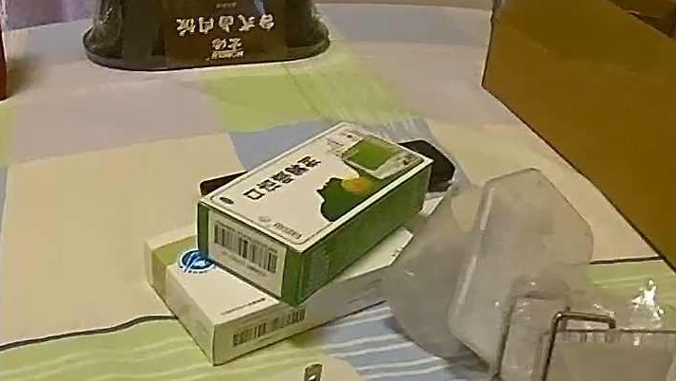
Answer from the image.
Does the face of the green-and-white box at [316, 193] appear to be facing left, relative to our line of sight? No
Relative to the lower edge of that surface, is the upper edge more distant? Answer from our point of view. Yes
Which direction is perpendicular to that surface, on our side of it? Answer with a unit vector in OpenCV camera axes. (0.14, -0.84, -0.53)
